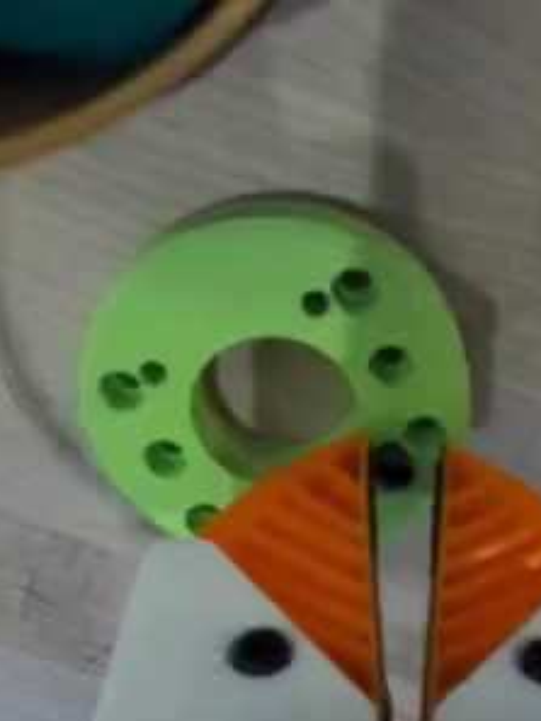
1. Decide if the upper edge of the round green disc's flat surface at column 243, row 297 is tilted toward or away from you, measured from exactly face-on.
toward
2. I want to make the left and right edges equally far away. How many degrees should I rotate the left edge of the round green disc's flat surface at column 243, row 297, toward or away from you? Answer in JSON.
{"turn": "toward", "degrees": 9}
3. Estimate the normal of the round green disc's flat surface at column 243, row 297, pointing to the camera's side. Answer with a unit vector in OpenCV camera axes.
[-0.12, 0.38, -0.92]
